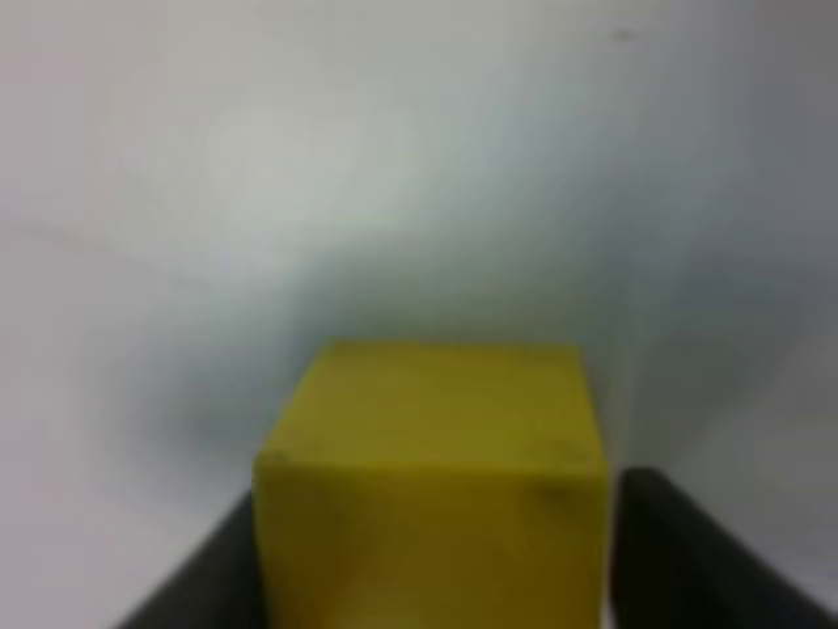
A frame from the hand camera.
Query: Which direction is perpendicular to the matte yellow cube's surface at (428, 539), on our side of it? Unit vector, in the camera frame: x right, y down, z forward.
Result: [-0.09, 0.27, -0.96]
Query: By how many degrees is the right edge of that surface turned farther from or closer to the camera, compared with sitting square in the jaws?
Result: 7° closer to the camera.
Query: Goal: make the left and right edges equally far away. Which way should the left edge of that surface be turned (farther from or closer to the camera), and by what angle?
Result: Turn it 5° closer to the camera.
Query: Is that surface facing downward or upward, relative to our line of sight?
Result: Downward.
